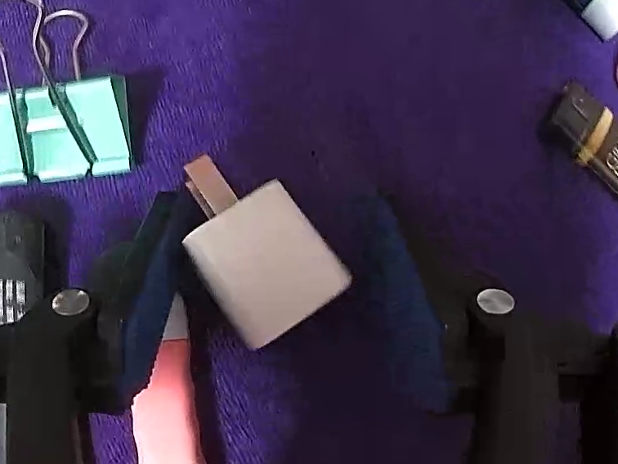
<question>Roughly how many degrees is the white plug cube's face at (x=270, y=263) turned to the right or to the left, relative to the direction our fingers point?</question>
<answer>0 degrees</answer>
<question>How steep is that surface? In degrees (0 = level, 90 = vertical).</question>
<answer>7 degrees</answer>
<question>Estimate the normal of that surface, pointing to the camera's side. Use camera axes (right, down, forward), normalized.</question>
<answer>(0.07, -0.03, -1.00)</answer>
